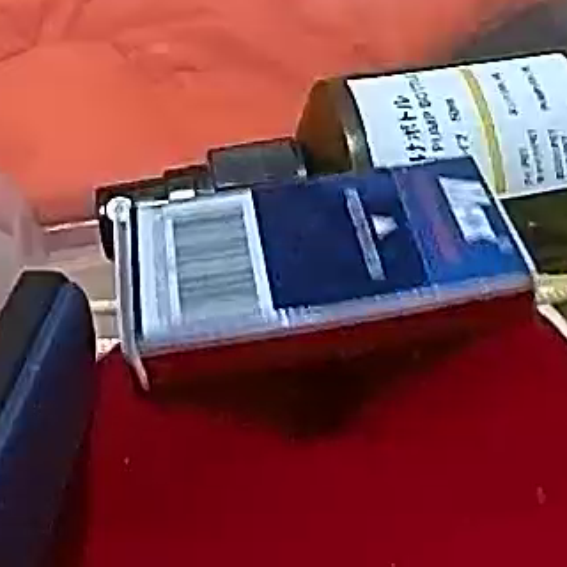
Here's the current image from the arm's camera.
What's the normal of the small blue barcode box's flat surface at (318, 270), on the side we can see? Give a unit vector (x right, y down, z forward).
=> (-0.07, -0.72, -0.69)
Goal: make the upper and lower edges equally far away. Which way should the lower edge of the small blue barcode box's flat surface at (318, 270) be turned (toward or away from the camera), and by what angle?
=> Turn it 47 degrees away from the camera.
